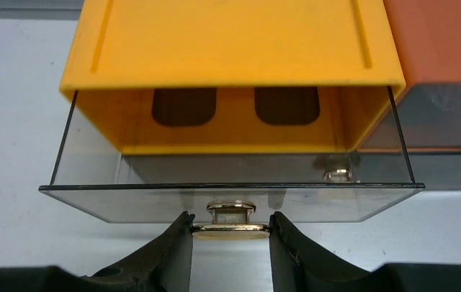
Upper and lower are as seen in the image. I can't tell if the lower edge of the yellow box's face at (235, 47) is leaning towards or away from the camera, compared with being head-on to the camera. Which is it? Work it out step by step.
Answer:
Normal (right, down, forward): [-0.02, -0.49, -0.87]
Result: towards the camera
